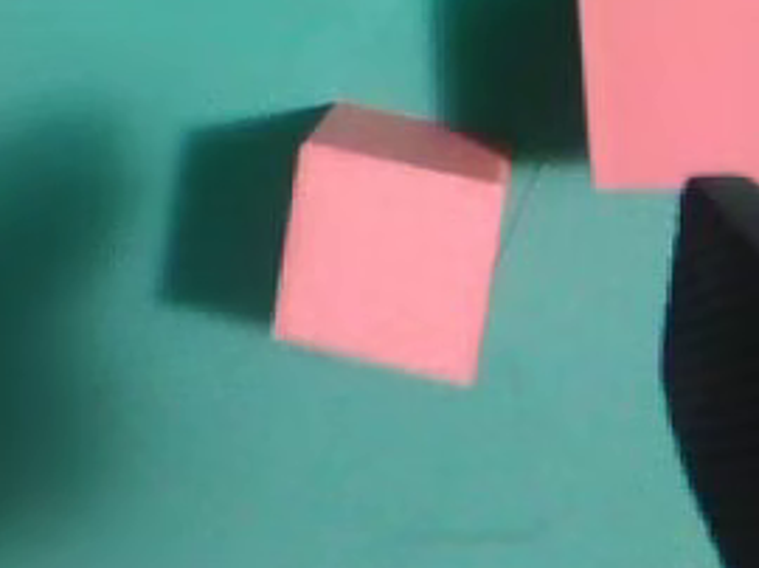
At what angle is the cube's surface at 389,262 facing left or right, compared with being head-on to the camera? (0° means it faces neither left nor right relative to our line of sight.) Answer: left by 9 deg
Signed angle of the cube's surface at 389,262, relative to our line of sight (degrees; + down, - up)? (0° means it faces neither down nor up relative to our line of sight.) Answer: 21
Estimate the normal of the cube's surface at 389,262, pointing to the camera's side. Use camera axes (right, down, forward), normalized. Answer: (-0.15, 0.36, -0.92)
